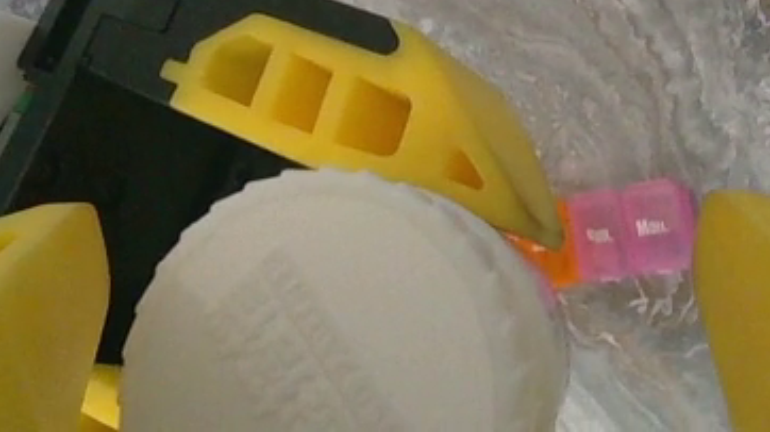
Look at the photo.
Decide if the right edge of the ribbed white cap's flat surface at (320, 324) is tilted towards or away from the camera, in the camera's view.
Towards the camera.
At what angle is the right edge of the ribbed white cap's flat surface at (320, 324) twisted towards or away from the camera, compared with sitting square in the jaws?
Towards the camera by 12°.
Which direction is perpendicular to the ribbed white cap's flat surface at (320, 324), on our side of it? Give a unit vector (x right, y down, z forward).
x=-0.22, y=-0.03, z=-0.97
